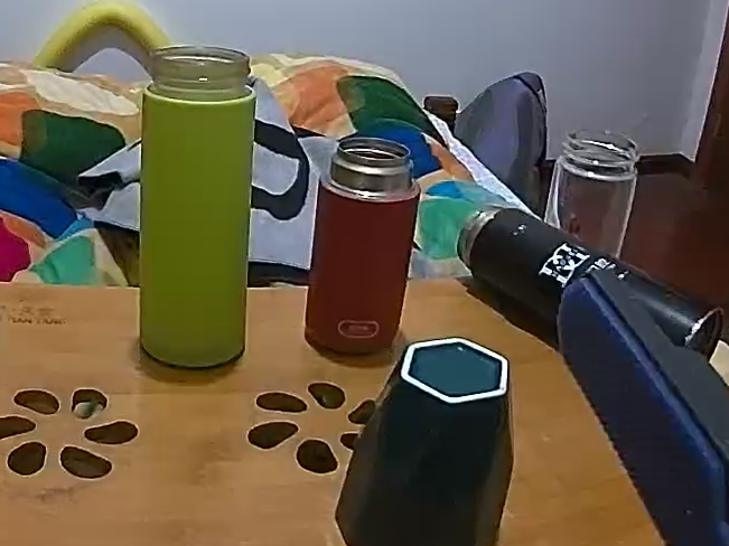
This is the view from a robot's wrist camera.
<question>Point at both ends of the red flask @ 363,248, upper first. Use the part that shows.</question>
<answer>374,137 and 350,358</answer>
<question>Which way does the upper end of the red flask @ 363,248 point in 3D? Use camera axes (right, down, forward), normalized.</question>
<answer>(0.10, -0.91, -0.39)</answer>
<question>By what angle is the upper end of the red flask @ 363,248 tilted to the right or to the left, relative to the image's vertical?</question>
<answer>6 degrees to the right</answer>
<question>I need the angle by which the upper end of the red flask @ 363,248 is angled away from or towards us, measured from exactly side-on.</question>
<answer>22 degrees towards us</answer>
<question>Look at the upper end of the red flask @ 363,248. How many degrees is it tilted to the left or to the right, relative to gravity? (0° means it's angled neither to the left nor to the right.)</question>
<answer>1 degree to the left</answer>
